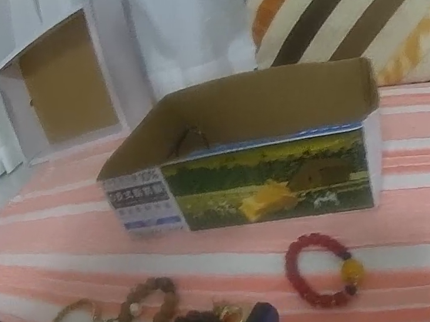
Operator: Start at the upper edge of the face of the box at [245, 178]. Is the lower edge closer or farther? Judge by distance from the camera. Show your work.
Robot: Normal (right, down, forward): [-0.29, 0.49, -0.82]
Result: farther
